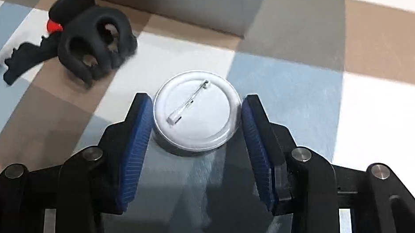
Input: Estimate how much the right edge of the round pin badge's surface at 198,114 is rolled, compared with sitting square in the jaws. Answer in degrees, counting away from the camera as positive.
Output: 1
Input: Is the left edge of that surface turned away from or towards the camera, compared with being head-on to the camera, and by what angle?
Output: towards by 1°
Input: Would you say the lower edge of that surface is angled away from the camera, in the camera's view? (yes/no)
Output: no
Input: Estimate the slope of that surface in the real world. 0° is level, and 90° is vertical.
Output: 11°
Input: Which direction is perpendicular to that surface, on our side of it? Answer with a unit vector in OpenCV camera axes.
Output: [0.05, -0.31, -0.95]
